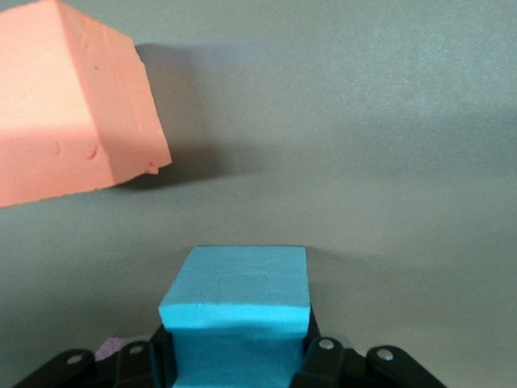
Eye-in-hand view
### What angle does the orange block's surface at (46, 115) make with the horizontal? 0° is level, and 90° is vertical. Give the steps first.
Normal (right, down, forward): [-0.08, 0.21, -0.97]
Up: [-0.10, 0.22, -0.97]
Result: 1 deg

